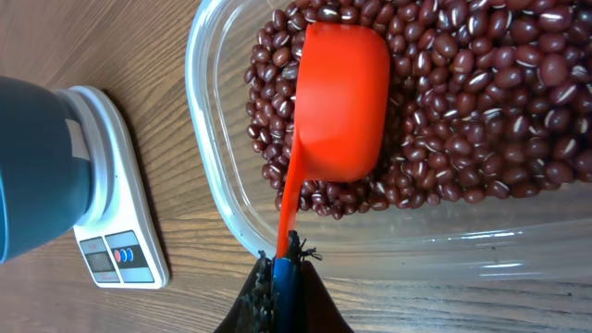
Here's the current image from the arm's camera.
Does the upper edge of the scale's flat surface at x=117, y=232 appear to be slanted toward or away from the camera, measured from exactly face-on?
Toward the camera
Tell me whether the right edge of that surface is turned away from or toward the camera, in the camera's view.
Toward the camera
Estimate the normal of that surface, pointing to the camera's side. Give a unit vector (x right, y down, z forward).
(-0.52, 0.24, -0.82)
